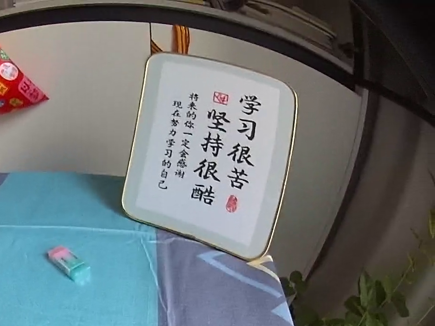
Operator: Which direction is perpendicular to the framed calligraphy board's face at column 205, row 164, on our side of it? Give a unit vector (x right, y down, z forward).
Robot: x=-0.02, y=-0.16, z=-0.99
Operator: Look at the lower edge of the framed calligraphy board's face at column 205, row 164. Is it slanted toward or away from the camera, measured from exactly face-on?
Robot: Toward.
